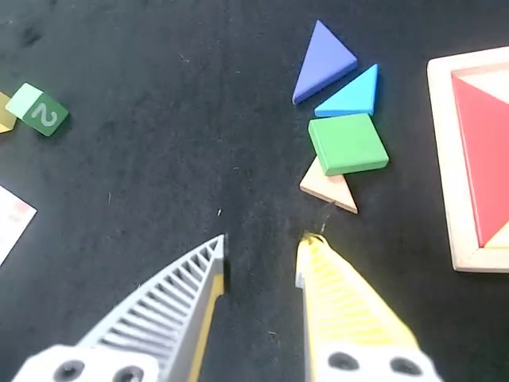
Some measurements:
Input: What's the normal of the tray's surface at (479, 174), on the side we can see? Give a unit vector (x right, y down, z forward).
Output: [-0.32, -0.38, -0.87]
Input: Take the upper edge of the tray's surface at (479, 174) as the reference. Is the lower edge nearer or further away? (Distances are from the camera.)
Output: Nearer.
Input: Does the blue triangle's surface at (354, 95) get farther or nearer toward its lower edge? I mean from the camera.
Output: Nearer.
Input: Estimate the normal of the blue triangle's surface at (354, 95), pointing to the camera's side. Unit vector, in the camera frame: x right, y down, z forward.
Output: [-0.31, -0.39, -0.87]
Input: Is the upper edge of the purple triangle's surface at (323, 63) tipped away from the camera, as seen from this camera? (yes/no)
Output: Yes.
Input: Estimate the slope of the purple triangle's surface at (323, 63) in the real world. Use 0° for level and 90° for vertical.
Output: 3°.
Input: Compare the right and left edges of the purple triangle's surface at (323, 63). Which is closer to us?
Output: Right.
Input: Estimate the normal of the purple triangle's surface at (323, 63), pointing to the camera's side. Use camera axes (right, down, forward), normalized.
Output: [-0.28, -0.43, -0.86]
